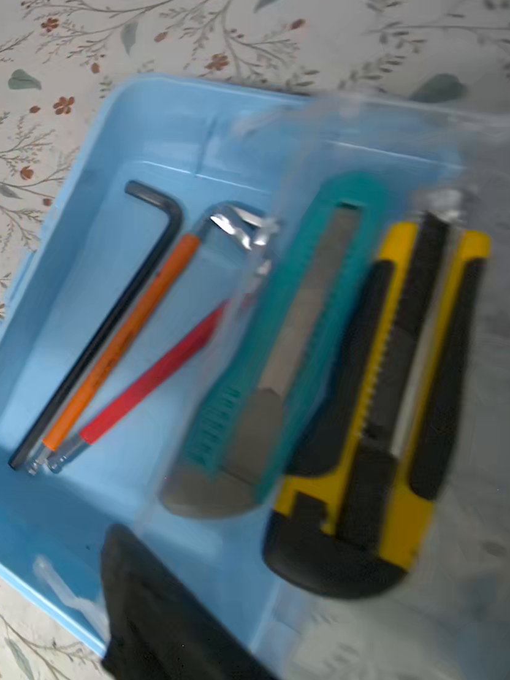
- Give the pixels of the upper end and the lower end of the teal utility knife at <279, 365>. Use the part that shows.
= <372, 174> and <198, 529>
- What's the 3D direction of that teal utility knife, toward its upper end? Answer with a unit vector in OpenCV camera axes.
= x=0.37, y=-0.85, z=0.36
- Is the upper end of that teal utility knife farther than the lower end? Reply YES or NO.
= YES
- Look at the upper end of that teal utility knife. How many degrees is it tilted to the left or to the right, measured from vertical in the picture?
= 26 degrees right
